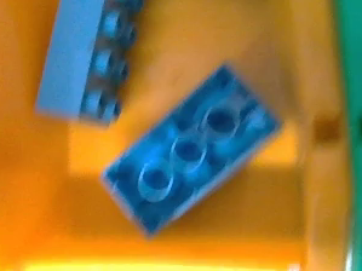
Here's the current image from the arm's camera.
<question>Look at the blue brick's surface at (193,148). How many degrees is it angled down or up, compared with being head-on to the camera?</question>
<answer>Up by 6°.</answer>
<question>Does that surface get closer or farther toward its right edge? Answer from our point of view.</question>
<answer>Closer.</answer>
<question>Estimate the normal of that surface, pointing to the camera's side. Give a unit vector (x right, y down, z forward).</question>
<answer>[-0.28, -0.13, -0.95]</answer>
